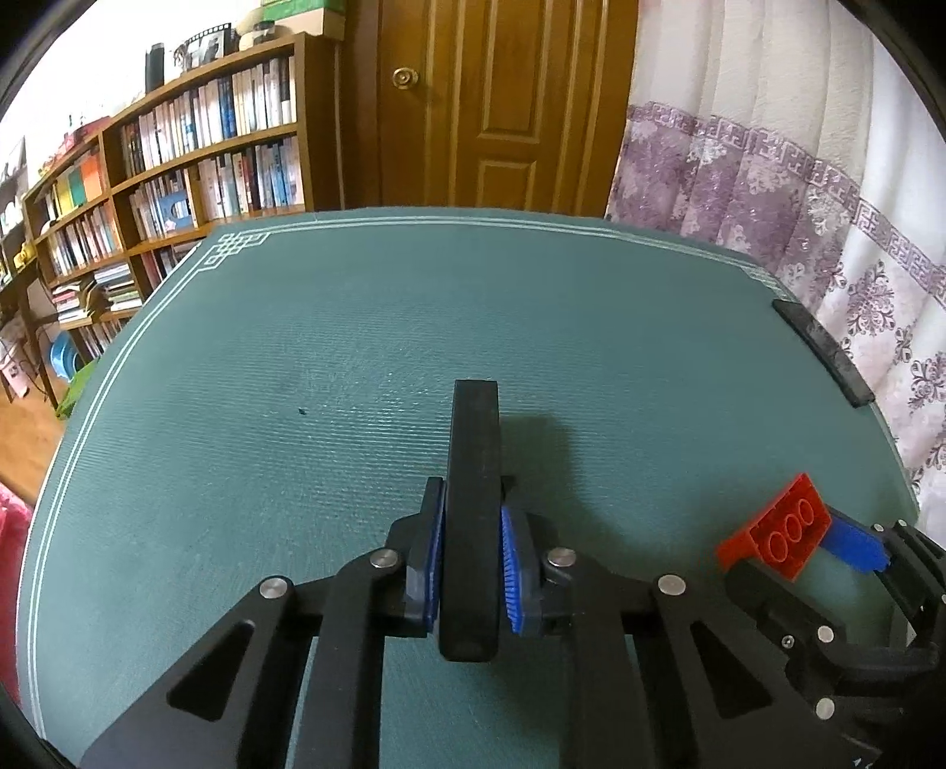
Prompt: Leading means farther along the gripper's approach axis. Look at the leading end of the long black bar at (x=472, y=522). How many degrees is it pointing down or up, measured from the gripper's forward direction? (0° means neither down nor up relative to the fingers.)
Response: Up by 34 degrees

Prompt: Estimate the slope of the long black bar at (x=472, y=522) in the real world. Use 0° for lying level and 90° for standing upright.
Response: 1 degree

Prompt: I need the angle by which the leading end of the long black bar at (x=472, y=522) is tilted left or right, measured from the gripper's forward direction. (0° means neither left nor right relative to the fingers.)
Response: Right by 3 degrees

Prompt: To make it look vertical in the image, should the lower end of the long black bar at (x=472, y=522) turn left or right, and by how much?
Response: Turn it right by 2 degrees

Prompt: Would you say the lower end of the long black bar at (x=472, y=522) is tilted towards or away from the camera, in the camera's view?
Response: Towards

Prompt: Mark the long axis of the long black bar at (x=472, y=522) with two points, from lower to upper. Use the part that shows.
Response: (x=466, y=662) and (x=476, y=380)

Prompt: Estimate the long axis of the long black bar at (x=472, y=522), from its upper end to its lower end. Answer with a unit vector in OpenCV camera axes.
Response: [-0.03, 0.74, -0.68]

